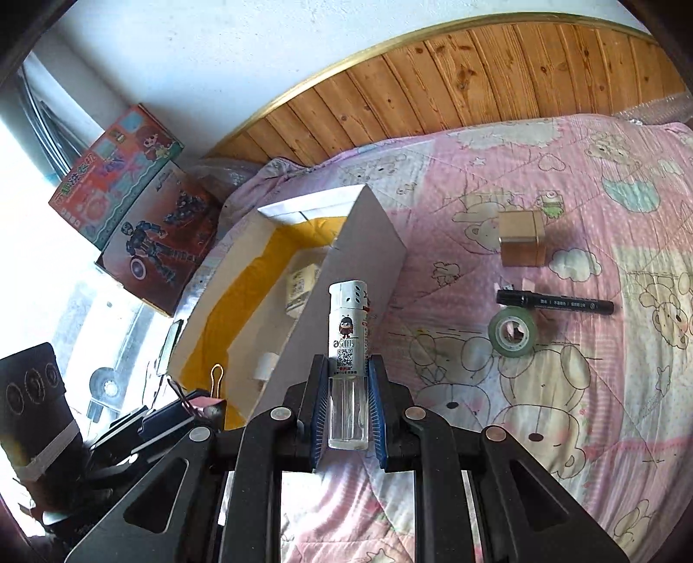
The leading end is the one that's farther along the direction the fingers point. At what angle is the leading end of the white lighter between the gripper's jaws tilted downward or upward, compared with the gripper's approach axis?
58 degrees up
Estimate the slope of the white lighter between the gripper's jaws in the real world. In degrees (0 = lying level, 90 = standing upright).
17 degrees
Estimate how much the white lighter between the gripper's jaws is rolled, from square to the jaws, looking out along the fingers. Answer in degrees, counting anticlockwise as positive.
0
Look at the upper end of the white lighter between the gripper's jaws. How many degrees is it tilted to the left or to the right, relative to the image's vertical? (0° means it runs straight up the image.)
0 degrees
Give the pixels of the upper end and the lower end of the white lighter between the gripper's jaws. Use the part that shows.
(348, 280) and (348, 449)
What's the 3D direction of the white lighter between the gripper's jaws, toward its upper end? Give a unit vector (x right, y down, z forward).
[0.00, -0.94, 0.33]
